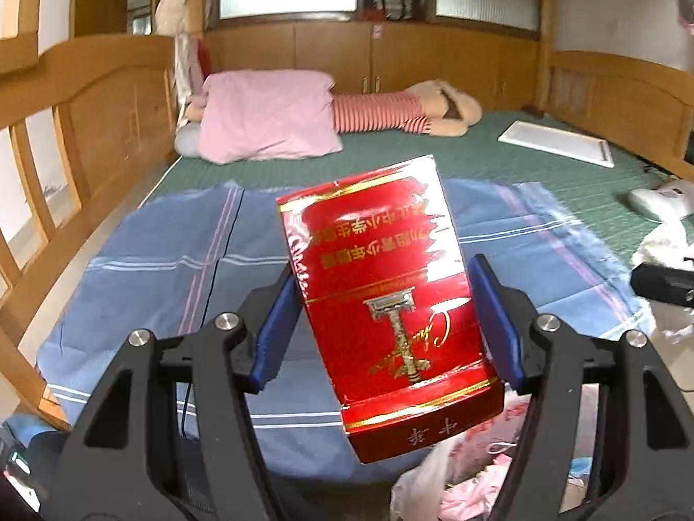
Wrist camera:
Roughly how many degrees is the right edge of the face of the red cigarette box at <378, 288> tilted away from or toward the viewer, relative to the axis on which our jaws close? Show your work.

Normal (right, down, forward): x=0.00, y=0.09, z=-1.00
Line between the fingertips: x=0.99, y=0.02, z=-0.11
Result: 6° away.

